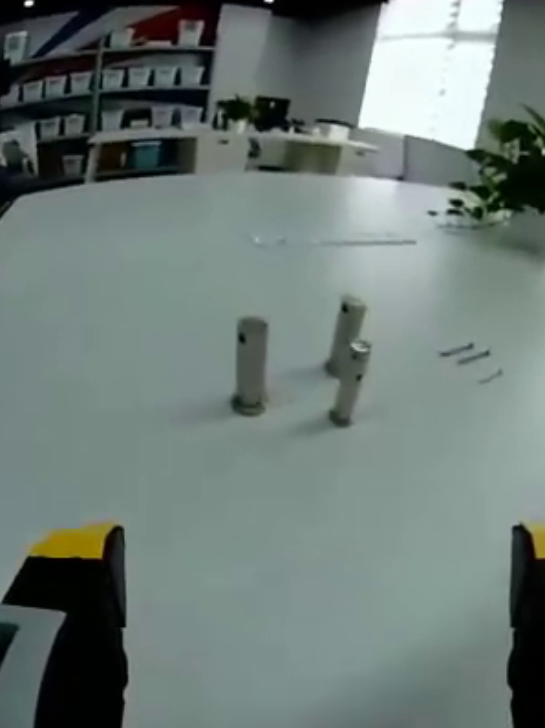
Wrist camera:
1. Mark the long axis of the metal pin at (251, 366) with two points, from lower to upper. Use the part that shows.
(248, 416) and (254, 317)
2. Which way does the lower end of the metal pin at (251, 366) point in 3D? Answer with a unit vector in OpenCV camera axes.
x=-0.08, y=0.81, z=0.59
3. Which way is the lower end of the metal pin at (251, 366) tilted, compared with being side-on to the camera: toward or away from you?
Away
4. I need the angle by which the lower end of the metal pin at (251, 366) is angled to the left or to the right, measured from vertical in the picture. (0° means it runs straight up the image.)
Left by 3°
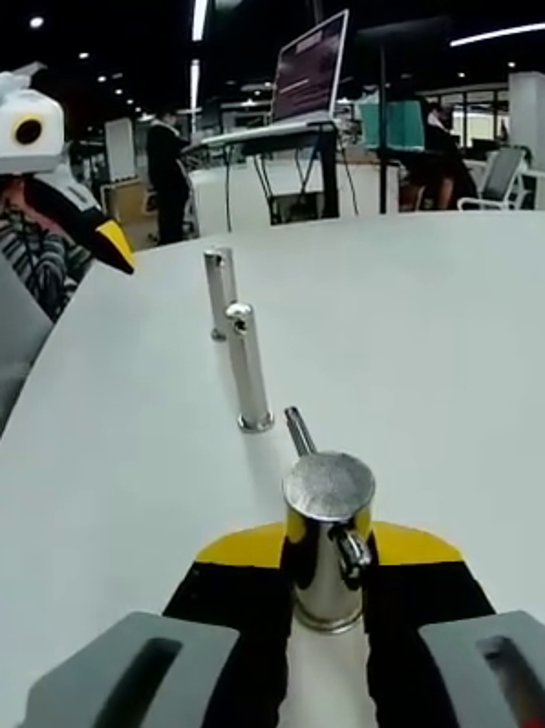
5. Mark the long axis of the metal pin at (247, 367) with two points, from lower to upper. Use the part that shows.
(256, 431) and (239, 302)
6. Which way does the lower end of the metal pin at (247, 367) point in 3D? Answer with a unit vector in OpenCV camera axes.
x=0.07, y=0.83, z=0.55
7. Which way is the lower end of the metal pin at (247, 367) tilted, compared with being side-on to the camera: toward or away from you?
Away
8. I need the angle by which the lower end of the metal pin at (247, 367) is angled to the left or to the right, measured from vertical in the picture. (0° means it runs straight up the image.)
Right by 8°
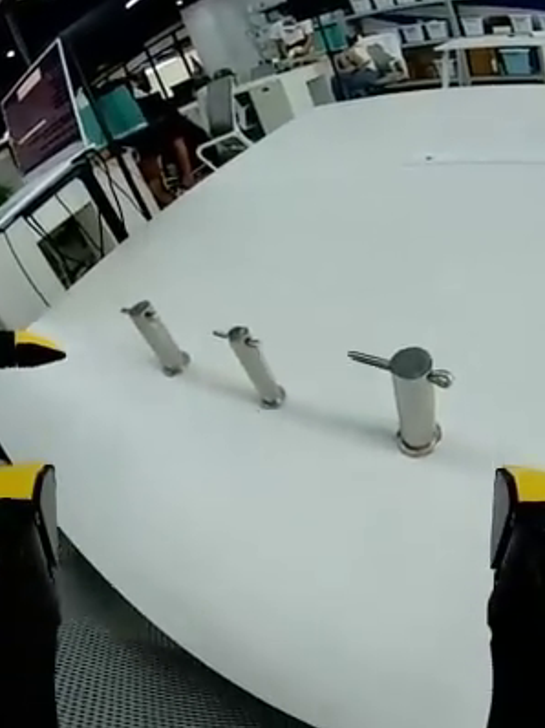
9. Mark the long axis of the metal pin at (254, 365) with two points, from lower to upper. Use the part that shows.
(278, 407) and (231, 322)
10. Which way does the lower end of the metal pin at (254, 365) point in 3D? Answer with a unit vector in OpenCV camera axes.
x=0.34, y=0.66, z=0.67
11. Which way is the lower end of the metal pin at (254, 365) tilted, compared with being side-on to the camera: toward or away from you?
Away
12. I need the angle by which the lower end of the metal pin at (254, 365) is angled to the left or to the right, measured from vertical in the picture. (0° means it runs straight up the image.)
Right by 29°
